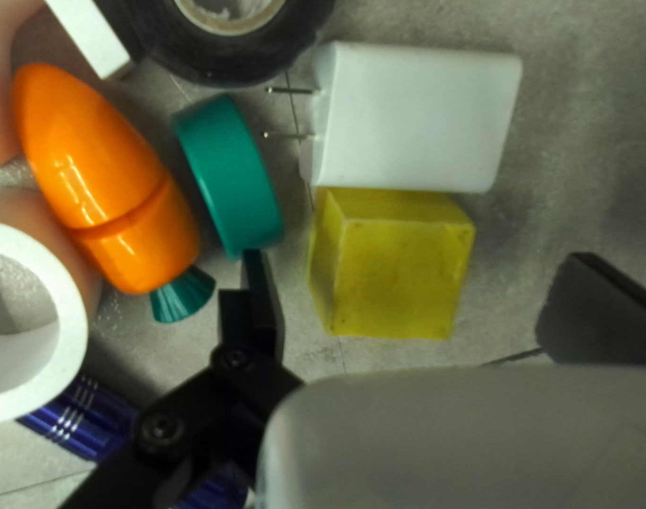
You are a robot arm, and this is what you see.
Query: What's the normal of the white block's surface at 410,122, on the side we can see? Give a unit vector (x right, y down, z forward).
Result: (0.27, 0.36, -0.89)
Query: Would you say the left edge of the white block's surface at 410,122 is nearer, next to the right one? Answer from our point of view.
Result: Yes
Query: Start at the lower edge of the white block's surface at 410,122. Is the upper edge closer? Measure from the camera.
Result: Yes
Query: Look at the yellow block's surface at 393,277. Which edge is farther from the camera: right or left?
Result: The right edge
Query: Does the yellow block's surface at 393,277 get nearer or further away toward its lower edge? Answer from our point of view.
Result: Further away
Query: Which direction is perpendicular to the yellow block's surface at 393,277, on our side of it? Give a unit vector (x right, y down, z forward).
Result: (0.27, 0.31, -0.91)
